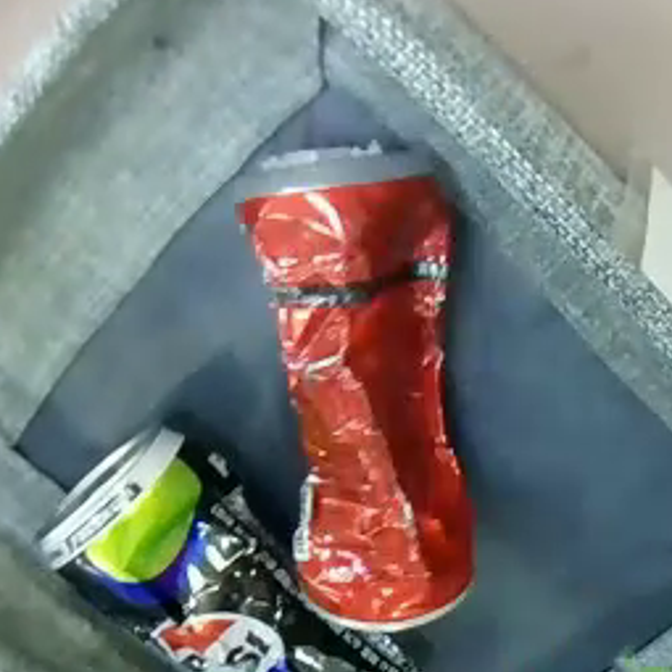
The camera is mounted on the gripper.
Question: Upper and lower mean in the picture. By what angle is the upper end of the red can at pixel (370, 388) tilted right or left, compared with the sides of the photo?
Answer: 4° left

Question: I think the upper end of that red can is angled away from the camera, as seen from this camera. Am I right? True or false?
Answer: false

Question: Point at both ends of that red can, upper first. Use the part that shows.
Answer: (353, 146) and (390, 630)

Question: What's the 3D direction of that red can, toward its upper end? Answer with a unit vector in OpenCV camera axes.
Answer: [-0.08, -0.98, -0.19]

